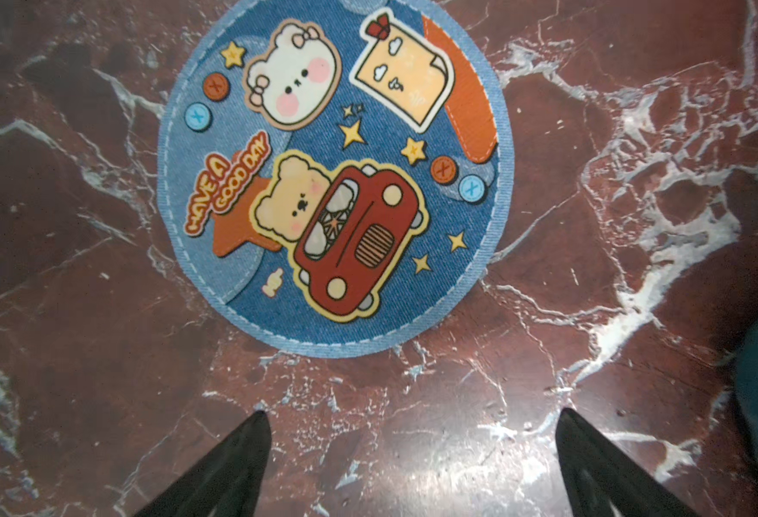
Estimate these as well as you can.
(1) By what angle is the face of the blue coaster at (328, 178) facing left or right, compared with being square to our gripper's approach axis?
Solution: left by 1°
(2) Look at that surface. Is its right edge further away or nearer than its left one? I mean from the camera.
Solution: nearer
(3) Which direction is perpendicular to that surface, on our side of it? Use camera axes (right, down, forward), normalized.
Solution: (-0.13, -0.01, -0.99)
